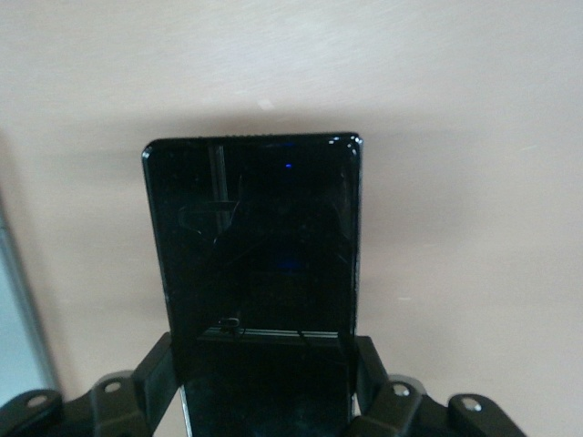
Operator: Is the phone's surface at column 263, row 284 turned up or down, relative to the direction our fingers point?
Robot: Down
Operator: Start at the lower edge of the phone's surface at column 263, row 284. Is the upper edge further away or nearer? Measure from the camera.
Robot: Nearer
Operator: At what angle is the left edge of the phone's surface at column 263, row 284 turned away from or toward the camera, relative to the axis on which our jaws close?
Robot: Away by 4°
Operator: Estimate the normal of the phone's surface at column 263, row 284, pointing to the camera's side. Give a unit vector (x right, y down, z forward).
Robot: x=-0.07, y=0.31, z=-0.95
